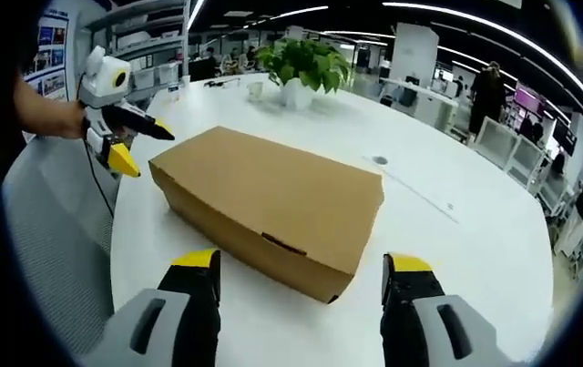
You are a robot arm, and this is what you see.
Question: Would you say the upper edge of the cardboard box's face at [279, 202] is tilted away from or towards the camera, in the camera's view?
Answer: Away.

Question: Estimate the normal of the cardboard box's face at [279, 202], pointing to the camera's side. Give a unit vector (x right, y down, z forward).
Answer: (0.06, -0.79, -0.61)

